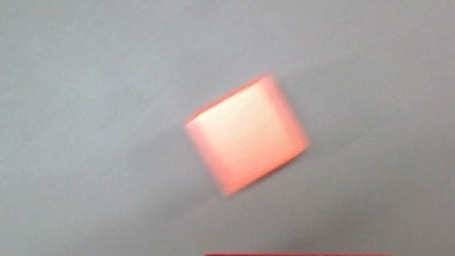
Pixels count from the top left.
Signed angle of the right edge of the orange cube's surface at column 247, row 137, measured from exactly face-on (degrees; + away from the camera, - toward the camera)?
2
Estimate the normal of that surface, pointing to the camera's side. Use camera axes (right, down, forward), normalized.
[0.01, -0.03, -1.00]
